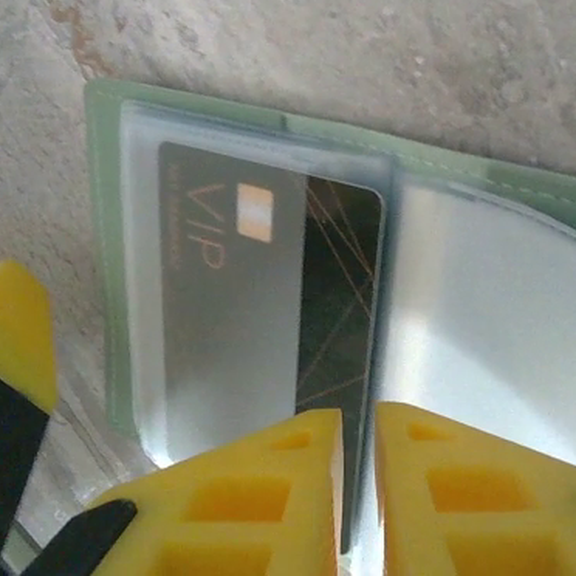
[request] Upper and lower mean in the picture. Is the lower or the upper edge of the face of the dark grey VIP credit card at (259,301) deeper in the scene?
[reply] the lower edge
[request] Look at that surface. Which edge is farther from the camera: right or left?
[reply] the left edge
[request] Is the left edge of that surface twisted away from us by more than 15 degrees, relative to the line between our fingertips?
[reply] yes
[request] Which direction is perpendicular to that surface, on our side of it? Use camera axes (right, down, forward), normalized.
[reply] (-0.61, 0.30, -0.73)
